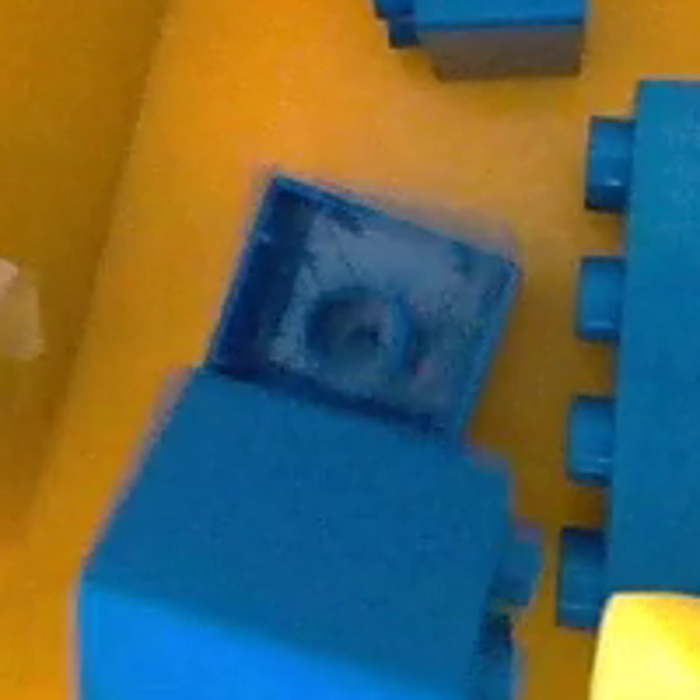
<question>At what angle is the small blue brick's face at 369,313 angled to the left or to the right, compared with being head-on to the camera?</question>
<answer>9° left.</answer>
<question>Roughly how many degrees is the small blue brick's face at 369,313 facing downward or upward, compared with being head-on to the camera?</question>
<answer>0°.</answer>
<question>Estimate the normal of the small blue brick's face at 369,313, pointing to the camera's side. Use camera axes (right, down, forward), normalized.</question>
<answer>x=-0.17, y=0.02, z=-0.99</answer>
